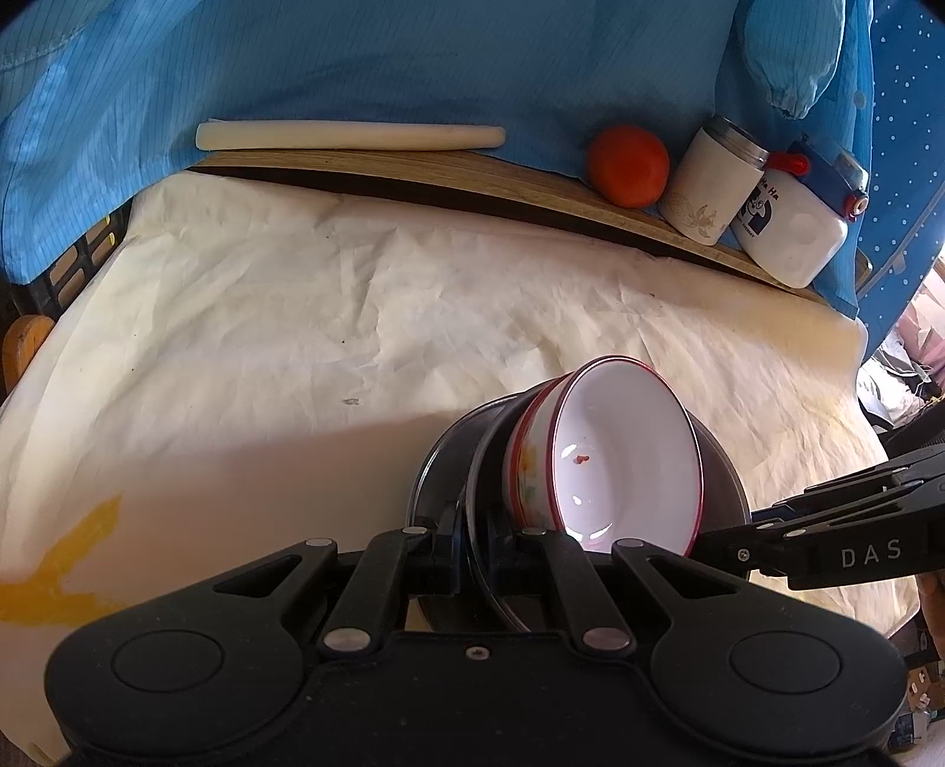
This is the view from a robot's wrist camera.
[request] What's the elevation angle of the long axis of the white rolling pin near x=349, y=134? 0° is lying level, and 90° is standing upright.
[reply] 1 deg
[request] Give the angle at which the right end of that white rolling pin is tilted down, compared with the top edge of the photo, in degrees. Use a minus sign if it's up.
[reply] 1
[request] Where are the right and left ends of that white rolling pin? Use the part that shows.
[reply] x=504, y=147 and x=195, y=144
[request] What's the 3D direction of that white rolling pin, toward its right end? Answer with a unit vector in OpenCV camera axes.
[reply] x=0.93, y=-0.08, z=0.37
